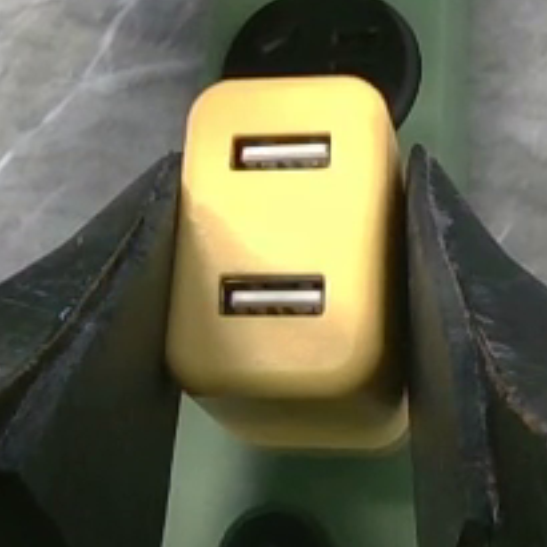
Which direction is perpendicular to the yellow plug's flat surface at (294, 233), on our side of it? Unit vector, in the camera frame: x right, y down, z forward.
x=-0.17, y=-0.26, z=-0.95
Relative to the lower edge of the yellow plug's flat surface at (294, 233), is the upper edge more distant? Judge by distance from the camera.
yes
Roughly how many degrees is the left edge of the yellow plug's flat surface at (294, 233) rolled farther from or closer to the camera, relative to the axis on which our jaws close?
farther from the camera by 7°
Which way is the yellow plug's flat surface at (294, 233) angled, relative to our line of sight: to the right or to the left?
to the left
